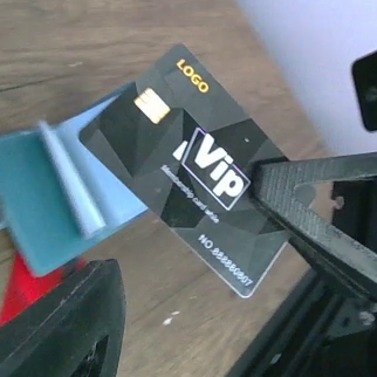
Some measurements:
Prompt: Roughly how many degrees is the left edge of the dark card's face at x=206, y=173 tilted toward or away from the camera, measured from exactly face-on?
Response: Toward the camera by 21°.

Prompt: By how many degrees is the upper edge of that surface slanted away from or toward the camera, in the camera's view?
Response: Away from the camera by 4°.

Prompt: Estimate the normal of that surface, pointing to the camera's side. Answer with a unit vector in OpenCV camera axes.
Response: (0.32, -0.03, -0.95)

